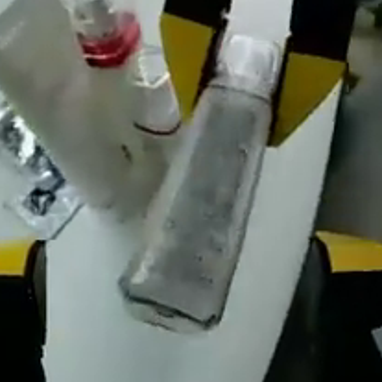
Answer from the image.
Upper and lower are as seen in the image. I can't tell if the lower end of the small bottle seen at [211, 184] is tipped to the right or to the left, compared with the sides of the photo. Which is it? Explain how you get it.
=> Ends: lower [158, 326]; upper [257, 38]
Result: To the left.
